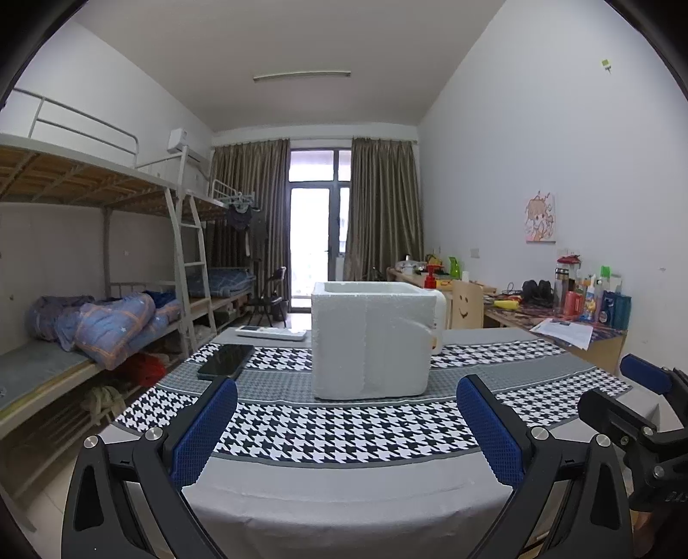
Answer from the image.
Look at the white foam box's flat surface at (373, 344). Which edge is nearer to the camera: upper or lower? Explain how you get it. Normal (right, down, forward): [0.08, 0.10, -0.99]
Result: Upper.
